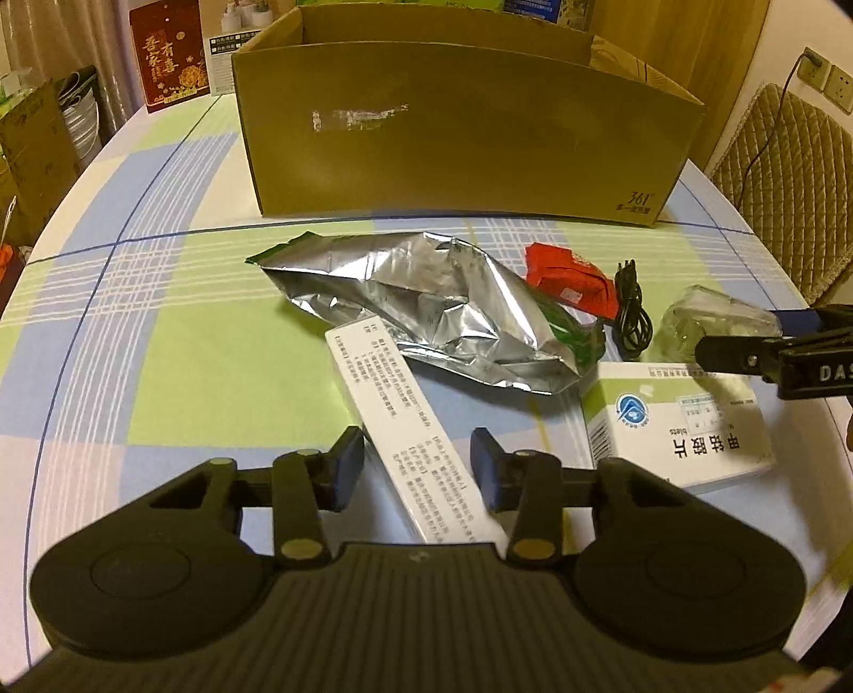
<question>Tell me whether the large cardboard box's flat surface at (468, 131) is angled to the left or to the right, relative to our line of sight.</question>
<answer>Right.</answer>
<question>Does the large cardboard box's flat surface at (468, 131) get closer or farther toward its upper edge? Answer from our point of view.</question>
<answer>Closer.</answer>
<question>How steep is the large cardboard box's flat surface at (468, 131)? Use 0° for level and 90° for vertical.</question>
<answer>89°.</answer>
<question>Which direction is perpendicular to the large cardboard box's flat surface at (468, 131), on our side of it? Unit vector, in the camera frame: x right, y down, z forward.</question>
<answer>(0.10, 0.84, -0.53)</answer>
